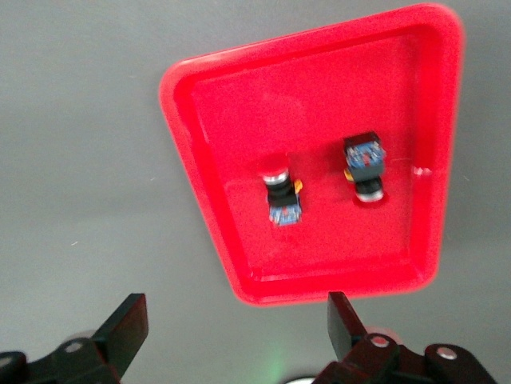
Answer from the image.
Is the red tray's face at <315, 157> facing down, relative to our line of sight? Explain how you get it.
Normal (right, down, forward): (-0.06, 0.53, -0.85)
Result: Yes.
